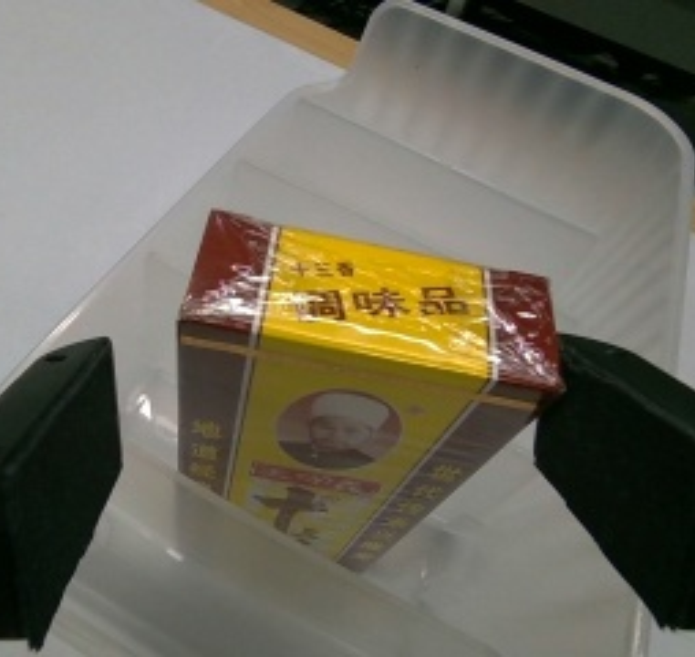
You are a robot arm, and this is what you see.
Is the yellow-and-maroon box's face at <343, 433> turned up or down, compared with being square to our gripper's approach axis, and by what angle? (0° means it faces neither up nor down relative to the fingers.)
36 degrees down
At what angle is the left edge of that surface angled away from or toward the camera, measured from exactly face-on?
5 degrees away
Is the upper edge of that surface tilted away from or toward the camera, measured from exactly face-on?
toward
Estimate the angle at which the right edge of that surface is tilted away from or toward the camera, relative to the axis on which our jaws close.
6 degrees toward
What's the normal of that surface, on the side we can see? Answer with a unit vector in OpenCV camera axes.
x=-0.03, y=0.80, z=-0.59
